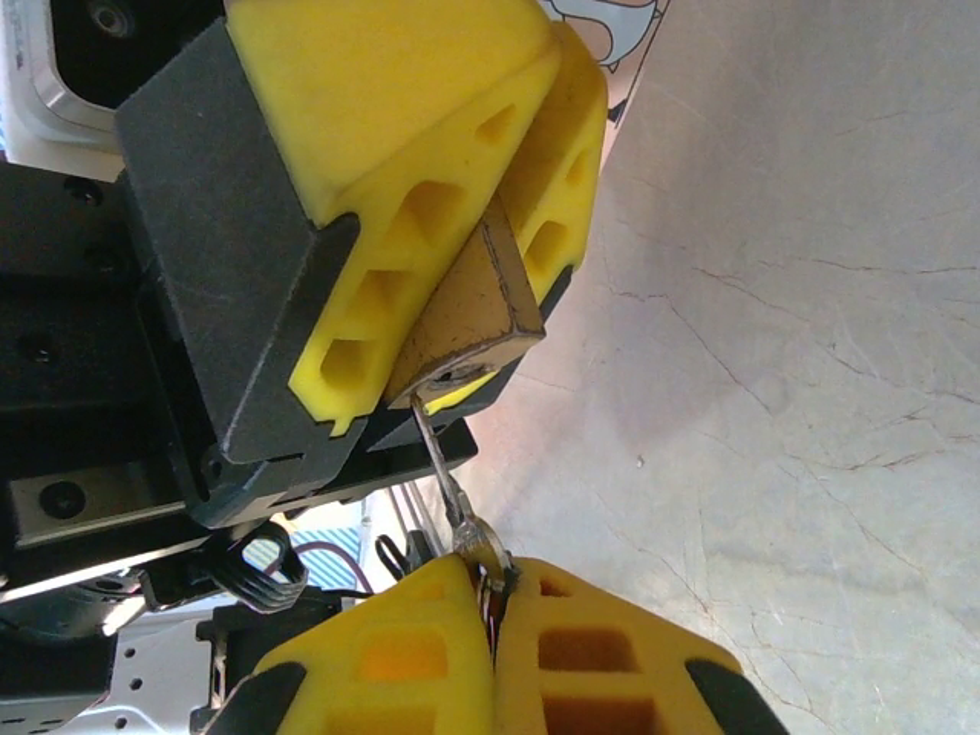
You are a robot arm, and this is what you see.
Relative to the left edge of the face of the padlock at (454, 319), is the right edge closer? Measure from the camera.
Yes
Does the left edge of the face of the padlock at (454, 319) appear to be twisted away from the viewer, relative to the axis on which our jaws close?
Yes
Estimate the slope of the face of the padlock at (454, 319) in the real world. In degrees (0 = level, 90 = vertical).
38 deg
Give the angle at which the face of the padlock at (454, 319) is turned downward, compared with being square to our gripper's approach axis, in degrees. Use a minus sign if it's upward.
-24
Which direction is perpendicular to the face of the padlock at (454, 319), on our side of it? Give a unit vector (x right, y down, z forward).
(-0.50, 0.03, -0.87)
